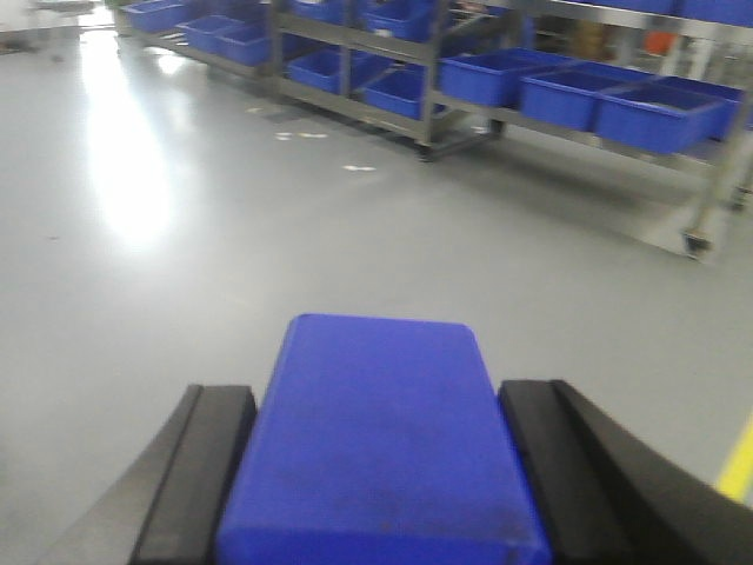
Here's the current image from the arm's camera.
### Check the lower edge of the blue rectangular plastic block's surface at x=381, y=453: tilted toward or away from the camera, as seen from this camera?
Toward.

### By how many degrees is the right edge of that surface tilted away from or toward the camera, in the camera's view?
Away by 3 deg.

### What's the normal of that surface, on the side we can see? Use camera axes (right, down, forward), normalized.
[0.04, -0.90, -0.42]

